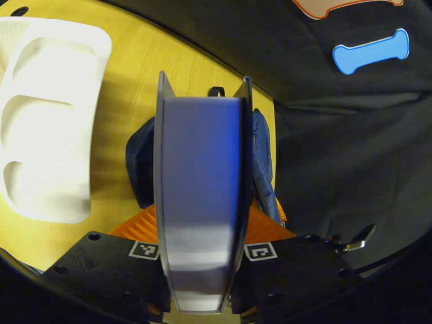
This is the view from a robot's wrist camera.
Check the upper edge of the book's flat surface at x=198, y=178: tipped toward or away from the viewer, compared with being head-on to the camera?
Toward
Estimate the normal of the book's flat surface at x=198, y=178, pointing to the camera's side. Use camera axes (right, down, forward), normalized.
[0.12, 0.11, -0.99]
